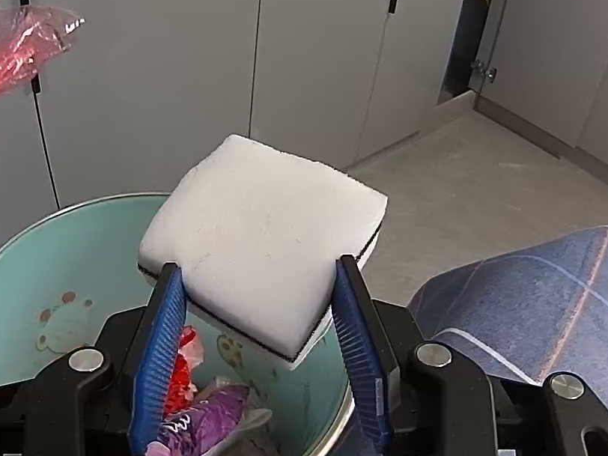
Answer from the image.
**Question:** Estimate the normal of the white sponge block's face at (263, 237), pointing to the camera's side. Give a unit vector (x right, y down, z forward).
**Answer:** (0.02, -0.53, -0.85)

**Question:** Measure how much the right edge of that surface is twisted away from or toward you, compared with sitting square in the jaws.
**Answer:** Toward by 4 degrees

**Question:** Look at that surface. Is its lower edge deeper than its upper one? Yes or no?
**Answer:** No

